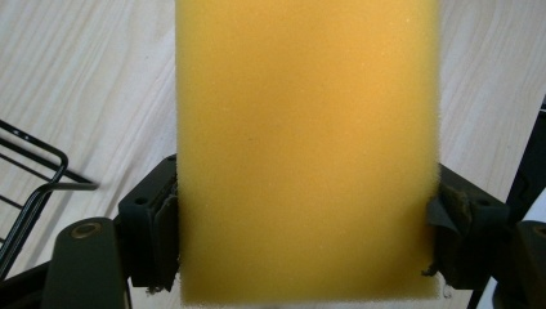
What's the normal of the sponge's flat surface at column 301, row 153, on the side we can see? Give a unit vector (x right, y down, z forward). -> (0.02, 0.08, -1.00)
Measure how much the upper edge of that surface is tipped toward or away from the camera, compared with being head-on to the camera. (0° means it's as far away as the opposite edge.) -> 4° toward.
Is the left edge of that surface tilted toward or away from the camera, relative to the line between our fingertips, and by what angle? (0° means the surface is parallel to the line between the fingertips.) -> 1° toward.
